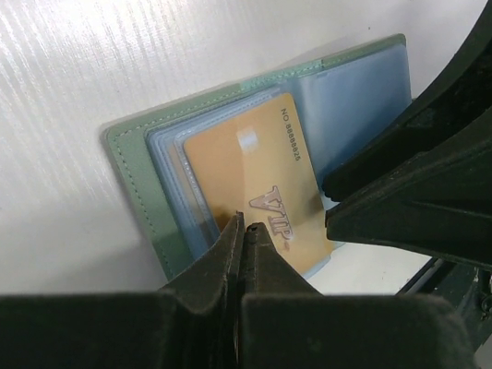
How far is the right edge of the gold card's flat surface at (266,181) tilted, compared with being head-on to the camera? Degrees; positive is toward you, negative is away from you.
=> -34
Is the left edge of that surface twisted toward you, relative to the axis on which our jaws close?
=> Yep.
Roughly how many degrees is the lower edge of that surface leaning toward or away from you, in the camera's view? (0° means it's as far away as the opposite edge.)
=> 11 degrees away from me.
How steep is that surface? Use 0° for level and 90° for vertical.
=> 2 degrees.
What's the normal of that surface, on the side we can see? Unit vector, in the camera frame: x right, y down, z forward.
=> [0.51, 0.16, -0.84]
